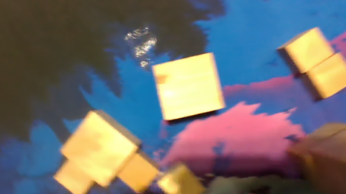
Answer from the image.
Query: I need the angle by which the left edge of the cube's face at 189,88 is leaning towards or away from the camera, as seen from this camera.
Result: towards the camera by 5 degrees
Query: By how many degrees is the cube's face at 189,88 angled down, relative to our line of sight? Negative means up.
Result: -3
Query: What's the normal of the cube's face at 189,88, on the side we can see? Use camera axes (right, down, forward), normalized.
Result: [0.04, -0.02, -1.00]
